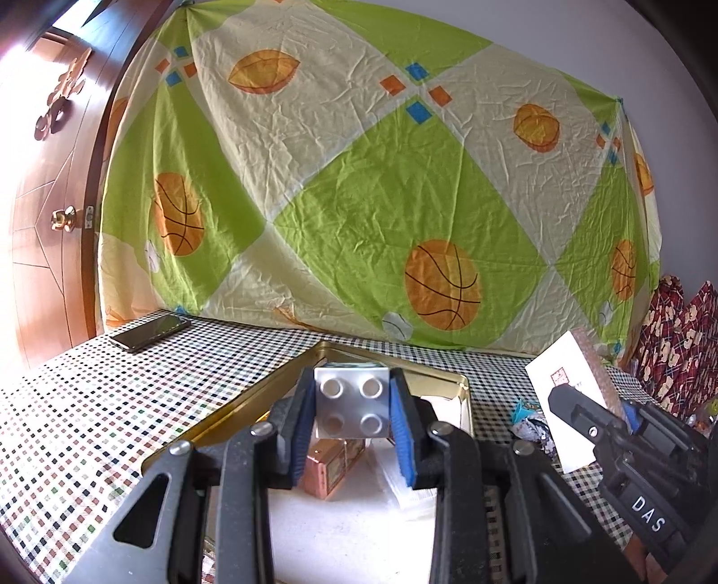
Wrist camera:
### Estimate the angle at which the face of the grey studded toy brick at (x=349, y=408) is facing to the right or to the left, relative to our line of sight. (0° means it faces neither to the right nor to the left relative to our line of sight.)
4 degrees left

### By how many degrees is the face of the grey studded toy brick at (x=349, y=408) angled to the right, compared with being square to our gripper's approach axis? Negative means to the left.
-4

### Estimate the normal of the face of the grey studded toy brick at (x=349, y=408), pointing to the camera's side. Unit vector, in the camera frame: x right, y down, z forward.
x=-0.03, y=-0.12, z=-0.99

